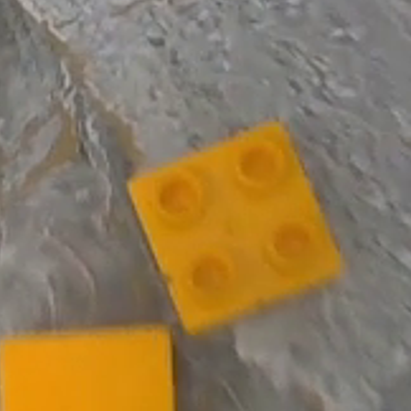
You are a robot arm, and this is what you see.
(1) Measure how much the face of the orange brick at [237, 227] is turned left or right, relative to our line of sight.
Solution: 1 degree right
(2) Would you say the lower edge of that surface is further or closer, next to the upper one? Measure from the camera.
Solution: closer
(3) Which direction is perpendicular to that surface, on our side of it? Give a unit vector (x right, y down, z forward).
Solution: (-0.01, -0.24, -0.97)
